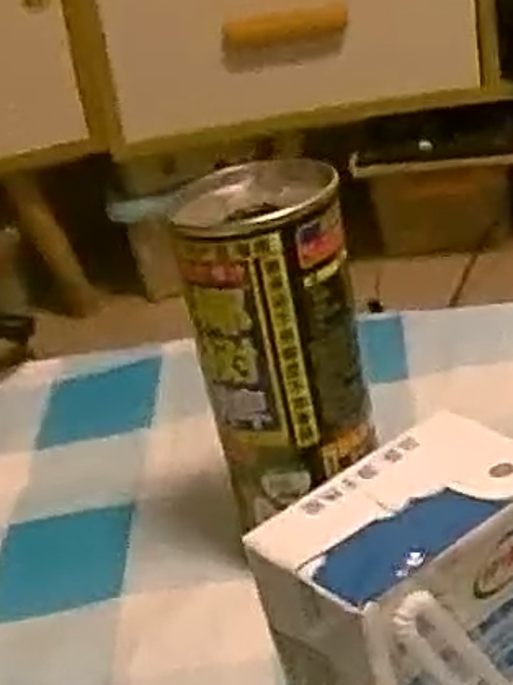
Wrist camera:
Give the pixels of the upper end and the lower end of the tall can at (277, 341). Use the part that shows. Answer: (251, 163) and (307, 519)
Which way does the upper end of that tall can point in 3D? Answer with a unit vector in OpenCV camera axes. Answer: [-0.16, -0.90, -0.40]
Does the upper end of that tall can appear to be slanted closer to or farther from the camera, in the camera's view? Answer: Closer
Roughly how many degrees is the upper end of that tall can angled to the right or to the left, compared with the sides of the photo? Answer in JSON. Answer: {"direction": "left", "degrees": 9}
